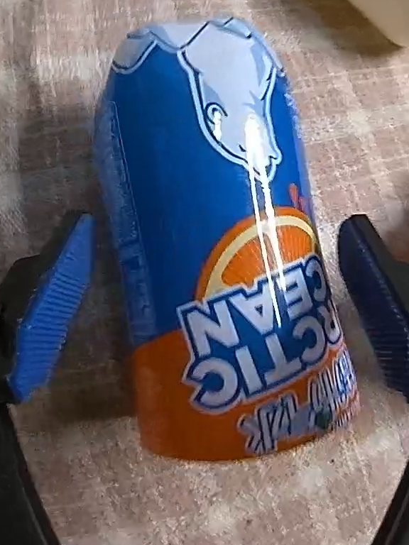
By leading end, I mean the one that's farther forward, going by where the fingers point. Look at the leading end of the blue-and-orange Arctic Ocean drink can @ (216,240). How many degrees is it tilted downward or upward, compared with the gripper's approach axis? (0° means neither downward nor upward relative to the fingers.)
54° up
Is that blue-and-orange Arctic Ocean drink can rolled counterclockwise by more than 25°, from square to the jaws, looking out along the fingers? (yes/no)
no
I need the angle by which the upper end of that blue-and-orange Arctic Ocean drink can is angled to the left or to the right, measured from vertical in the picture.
11° left
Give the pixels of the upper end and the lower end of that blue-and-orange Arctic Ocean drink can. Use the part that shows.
(176,21) and (260,454)
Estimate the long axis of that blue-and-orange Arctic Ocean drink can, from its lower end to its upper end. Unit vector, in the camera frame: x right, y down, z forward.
(-0.18, -0.98, 0.00)
